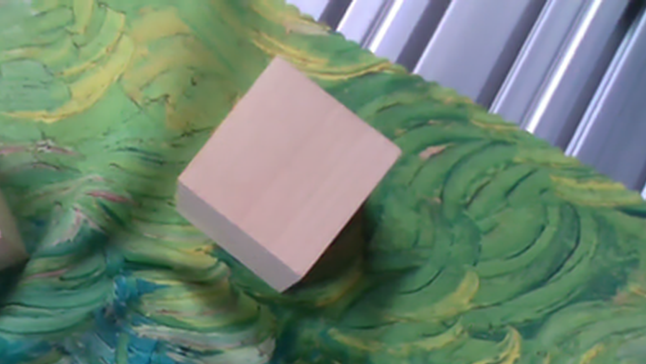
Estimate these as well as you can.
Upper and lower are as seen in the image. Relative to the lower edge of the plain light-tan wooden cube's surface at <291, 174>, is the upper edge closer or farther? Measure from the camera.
farther
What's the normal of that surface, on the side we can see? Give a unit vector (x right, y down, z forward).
[0.19, -0.23, -0.95]
